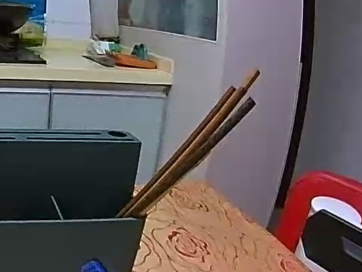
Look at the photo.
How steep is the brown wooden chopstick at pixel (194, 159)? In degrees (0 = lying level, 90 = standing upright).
54 degrees.
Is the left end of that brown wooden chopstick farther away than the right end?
Yes.
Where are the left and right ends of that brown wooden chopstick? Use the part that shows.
(131, 216) and (252, 98)
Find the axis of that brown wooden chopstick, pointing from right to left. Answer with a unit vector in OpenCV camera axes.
x=-0.71, y=0.66, z=0.25
